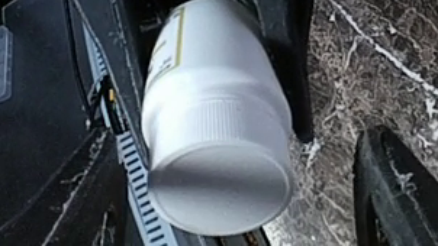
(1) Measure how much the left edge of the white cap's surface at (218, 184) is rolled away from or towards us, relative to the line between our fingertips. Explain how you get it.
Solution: Normal (right, down, forward): [-0.03, 0.58, -0.82]
Line between the fingertips: [1.00, 0.01, -0.05]
Result: 1° towards us
